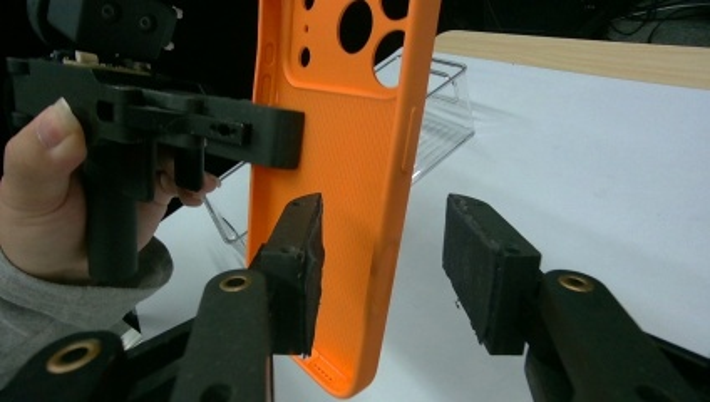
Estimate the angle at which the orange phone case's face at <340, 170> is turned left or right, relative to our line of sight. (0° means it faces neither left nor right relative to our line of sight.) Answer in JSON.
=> {"direction": "left", "degrees": 43}
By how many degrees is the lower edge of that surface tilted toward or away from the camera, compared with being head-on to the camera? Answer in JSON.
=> {"direction": "away", "degrees": 2}
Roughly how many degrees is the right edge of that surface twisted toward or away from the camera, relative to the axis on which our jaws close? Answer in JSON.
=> {"direction": "toward", "degrees": 41}
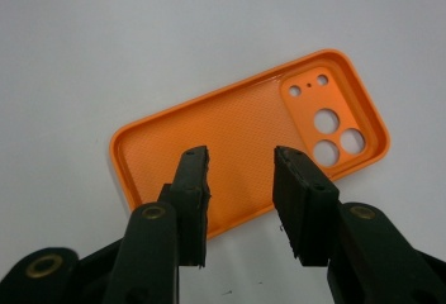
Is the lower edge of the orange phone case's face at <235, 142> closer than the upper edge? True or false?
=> True
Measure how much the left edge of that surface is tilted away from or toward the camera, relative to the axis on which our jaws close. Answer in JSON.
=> {"direction": "toward", "degrees": 4}
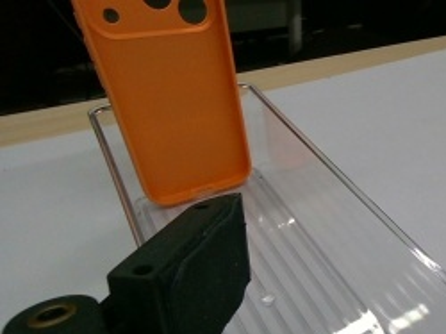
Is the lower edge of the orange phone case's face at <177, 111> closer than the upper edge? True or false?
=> False
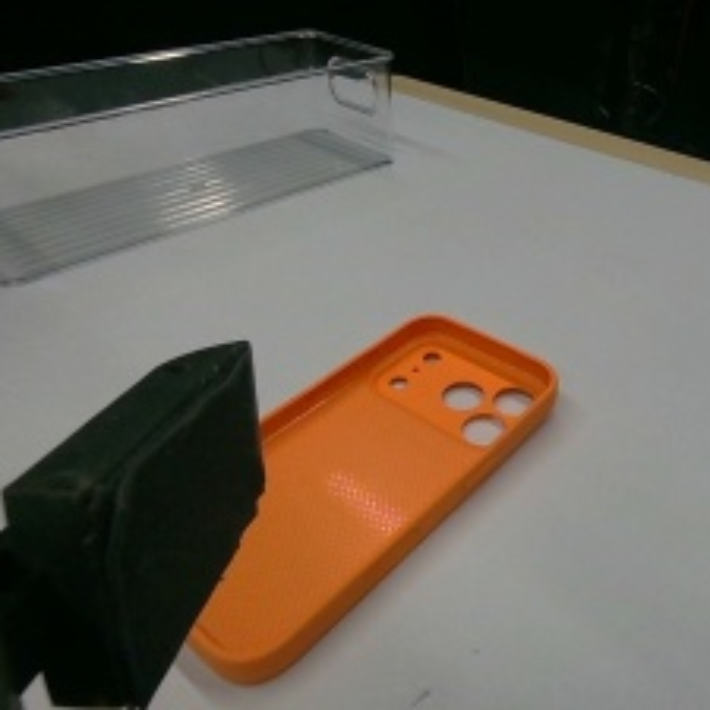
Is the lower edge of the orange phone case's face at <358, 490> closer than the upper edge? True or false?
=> True
